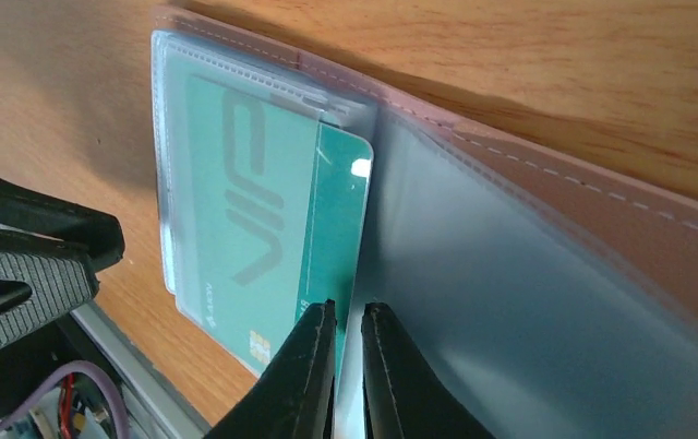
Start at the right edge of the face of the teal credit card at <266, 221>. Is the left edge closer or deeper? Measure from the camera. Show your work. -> Normal (right, down, forward): [-0.59, 0.38, -0.71]
Result: Deeper.
